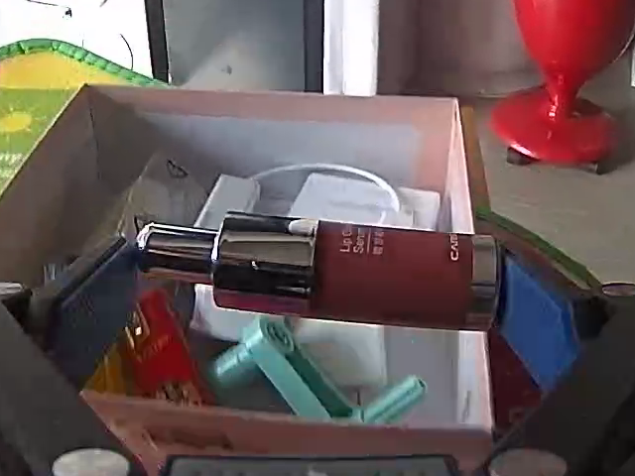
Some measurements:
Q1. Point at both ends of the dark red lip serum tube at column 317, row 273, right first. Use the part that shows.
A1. column 498, row 292 and column 136, row 247

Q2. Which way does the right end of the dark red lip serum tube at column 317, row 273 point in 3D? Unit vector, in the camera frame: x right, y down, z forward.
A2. x=0.99, y=0.12, z=-0.11

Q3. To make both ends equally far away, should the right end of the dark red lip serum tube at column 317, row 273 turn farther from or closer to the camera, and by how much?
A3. Turn it farther from the camera by 6 degrees.

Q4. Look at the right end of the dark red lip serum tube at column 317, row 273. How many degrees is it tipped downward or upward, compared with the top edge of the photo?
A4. Downward by 7 degrees.

